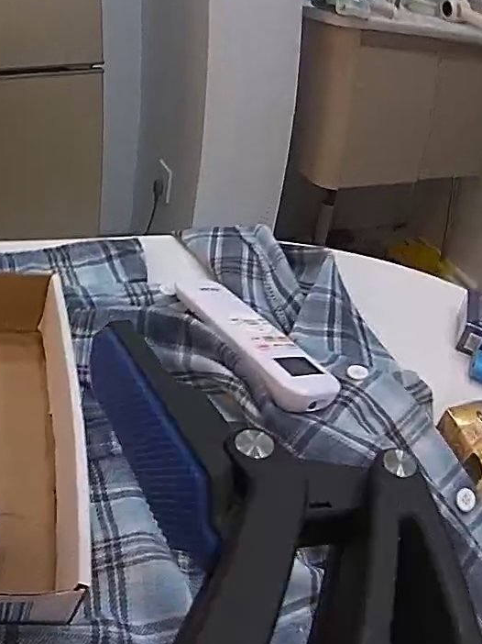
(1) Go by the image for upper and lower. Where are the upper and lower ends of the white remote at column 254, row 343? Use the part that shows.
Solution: column 184, row 275 and column 322, row 413
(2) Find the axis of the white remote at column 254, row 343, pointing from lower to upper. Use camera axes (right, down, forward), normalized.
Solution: x=-0.51, y=-0.46, z=0.72
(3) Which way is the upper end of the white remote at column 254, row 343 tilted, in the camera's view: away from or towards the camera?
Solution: away
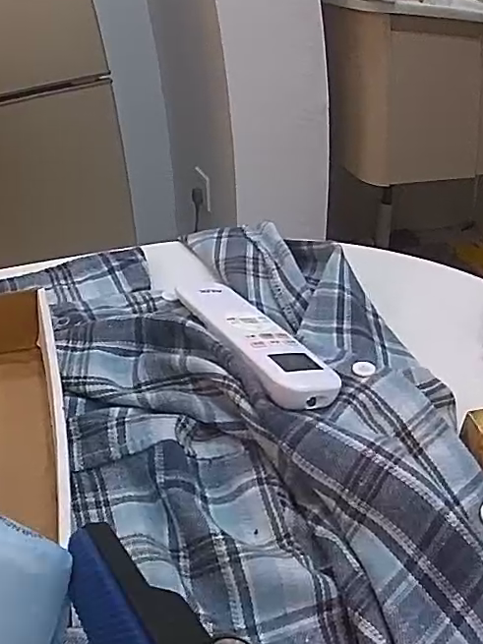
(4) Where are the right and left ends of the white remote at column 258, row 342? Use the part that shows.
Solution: column 327, row 409 and column 186, row 279
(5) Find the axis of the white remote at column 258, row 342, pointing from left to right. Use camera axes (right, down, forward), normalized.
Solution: x=0.48, y=0.39, z=-0.79
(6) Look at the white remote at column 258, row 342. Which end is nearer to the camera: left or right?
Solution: right
